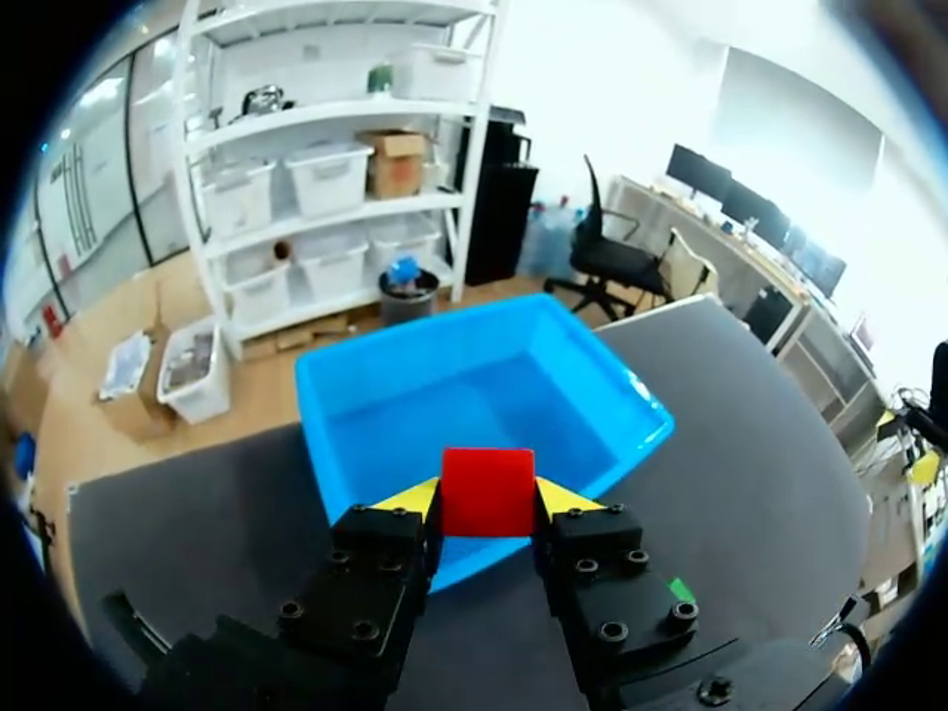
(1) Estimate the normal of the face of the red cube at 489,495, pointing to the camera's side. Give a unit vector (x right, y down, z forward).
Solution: [-0.03, -0.32, -0.95]
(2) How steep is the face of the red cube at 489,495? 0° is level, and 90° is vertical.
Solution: 27 degrees.
